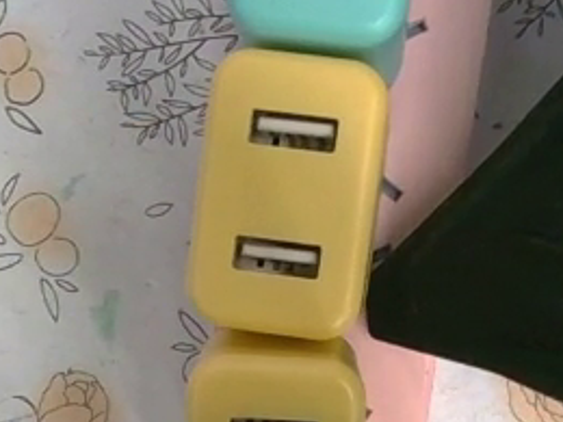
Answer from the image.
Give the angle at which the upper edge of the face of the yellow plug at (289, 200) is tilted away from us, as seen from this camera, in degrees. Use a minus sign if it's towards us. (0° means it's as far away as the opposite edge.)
2

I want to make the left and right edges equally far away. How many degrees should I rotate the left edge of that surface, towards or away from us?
Turn it towards us by 3 deg.

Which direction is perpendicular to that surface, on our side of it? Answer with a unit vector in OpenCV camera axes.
x=-0.06, y=-0.03, z=-1.00

